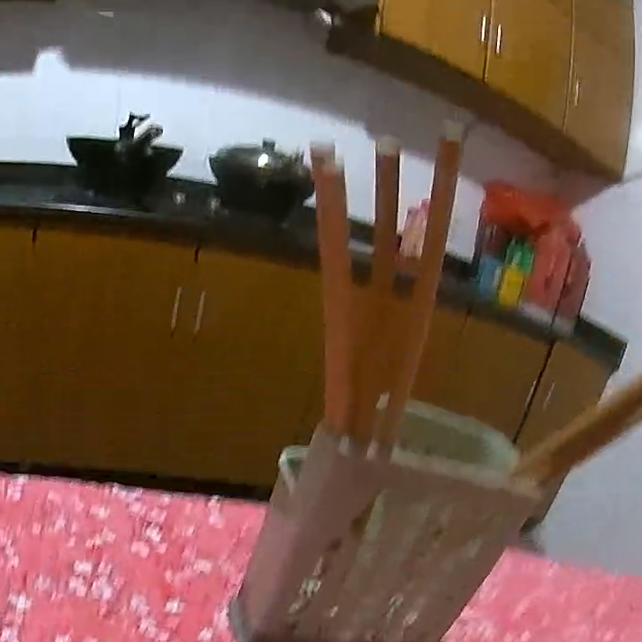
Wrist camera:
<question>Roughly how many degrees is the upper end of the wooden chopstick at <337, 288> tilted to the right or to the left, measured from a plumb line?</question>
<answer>Left by 16 deg.</answer>
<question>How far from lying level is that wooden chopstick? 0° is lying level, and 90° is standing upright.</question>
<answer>61 deg.</answer>
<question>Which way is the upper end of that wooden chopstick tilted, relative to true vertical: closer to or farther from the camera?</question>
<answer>Closer.</answer>
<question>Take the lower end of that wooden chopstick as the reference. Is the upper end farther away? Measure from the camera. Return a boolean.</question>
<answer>False</answer>
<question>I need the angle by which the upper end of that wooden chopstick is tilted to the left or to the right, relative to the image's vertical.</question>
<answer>Left by 3 deg.</answer>
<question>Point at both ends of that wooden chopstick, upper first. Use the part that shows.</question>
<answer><323, 144> and <339, 435></answer>
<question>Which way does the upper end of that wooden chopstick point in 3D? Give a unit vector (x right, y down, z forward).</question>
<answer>[-0.02, -0.83, -0.55]</answer>
